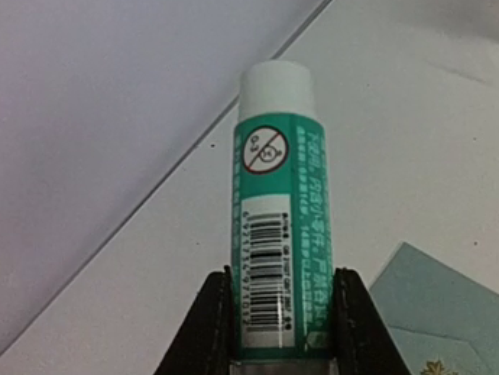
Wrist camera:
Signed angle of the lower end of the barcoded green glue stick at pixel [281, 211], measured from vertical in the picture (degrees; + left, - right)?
-1

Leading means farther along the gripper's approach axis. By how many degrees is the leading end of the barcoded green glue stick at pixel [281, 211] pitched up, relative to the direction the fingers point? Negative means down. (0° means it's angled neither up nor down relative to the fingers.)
29

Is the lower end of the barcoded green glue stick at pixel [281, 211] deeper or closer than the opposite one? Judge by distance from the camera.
Closer.

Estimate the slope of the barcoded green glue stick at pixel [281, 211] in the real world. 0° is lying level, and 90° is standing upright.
11 deg.

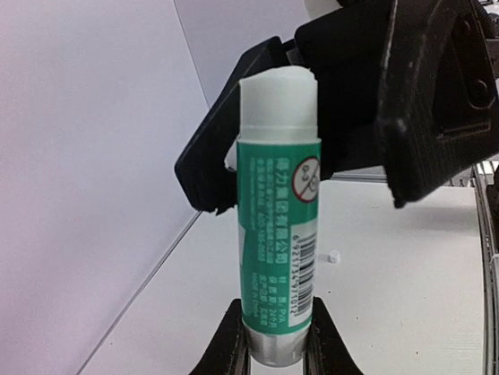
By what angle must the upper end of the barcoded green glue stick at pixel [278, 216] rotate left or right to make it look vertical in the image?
Turn it left by 1 deg.

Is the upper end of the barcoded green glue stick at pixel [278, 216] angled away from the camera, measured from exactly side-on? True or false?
False.

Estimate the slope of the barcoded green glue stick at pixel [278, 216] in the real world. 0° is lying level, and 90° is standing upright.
66 deg.

